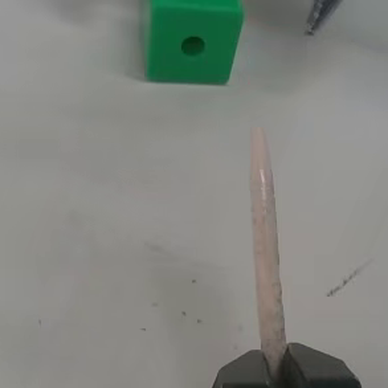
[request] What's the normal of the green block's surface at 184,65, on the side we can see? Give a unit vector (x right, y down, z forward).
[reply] (0.08, 0.81, -0.59)
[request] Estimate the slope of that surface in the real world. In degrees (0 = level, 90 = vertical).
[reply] 89°
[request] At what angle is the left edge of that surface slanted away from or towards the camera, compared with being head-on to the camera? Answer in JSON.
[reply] {"direction": "towards", "degrees": 5}
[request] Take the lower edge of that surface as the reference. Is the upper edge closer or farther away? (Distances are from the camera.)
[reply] closer
